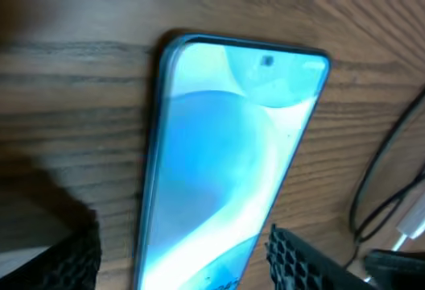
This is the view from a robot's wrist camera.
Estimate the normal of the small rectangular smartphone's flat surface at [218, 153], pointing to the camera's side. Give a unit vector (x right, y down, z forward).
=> [0.55, 0.49, -0.68]
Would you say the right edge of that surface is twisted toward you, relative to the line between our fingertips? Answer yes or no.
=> no
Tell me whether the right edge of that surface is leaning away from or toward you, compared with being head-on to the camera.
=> away from me
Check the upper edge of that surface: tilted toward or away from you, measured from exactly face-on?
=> toward me
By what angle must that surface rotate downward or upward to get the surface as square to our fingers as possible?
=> turn it upward by 8 degrees
